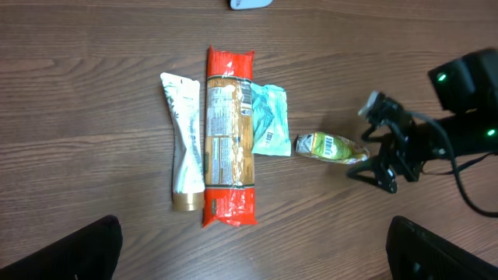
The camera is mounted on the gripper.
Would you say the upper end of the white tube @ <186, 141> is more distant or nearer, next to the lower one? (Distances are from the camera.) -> More distant.
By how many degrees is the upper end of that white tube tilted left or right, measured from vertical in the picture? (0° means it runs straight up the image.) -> Left by 4°.
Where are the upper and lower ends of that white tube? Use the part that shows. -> <181, 73> and <191, 210>
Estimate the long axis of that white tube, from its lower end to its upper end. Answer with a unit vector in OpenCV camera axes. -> x=-0.10, y=-0.99, z=0.12
